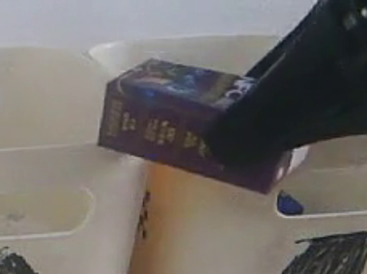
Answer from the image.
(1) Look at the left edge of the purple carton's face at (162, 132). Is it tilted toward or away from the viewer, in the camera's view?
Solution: Away from the viewer.
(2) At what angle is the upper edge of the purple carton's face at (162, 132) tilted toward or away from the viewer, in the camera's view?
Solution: Toward the viewer by 19°.
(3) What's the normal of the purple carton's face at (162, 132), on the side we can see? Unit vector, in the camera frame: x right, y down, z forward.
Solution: (-0.46, 0.29, -0.84)
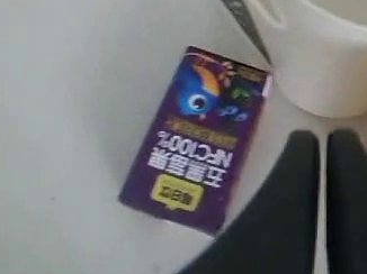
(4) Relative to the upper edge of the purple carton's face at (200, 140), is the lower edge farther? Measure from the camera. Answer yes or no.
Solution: No.
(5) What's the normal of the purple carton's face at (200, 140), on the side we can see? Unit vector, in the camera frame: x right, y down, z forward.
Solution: (-0.11, -0.25, -0.96)
